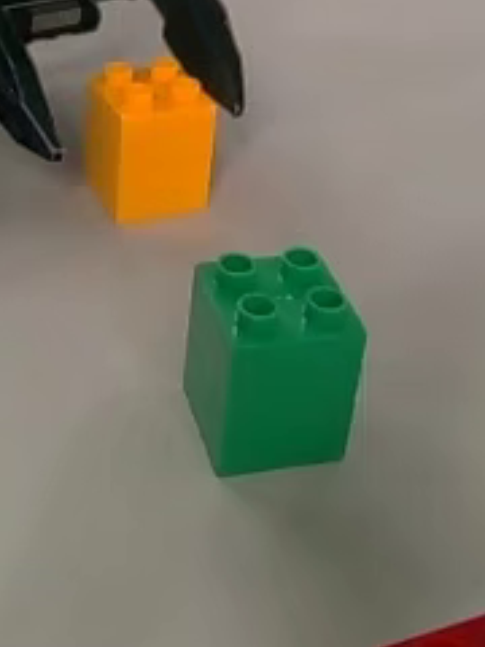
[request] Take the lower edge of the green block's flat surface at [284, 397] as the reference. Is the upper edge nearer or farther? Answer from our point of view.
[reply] Nearer.
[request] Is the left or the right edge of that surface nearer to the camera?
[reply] Left.
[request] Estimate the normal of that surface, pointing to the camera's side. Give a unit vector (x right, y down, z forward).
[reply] (0.28, 0.55, -0.79)
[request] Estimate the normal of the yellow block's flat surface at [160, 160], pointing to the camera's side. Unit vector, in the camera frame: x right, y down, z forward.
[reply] (0.42, 0.59, -0.69)
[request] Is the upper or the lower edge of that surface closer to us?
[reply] Upper.
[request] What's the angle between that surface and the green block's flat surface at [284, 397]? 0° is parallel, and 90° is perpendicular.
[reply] 10 deg.
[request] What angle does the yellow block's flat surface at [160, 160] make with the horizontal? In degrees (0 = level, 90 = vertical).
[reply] 90 deg.
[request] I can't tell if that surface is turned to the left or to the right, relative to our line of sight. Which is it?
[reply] Right.
